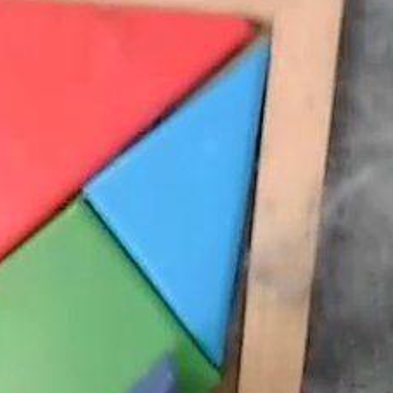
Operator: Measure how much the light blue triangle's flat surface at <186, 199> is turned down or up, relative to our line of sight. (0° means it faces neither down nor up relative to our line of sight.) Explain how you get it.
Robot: Normal (right, down, forward): (-0.03, 0.01, -1.00)
Result: down by 1°
